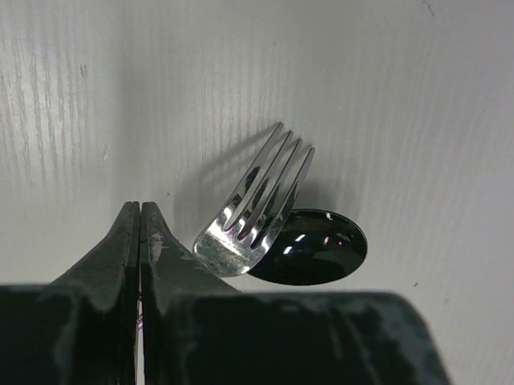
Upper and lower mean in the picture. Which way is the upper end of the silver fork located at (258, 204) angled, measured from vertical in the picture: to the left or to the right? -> Right.
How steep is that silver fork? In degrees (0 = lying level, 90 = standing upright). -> 19°.
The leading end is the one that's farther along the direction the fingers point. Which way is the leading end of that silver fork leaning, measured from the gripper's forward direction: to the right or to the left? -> Right.
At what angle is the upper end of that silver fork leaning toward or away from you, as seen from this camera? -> Away by 6°.
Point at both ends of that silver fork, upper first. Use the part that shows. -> (301, 134) and (216, 274)
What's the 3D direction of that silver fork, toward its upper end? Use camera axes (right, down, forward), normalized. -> x=0.51, y=-0.85, z=0.13
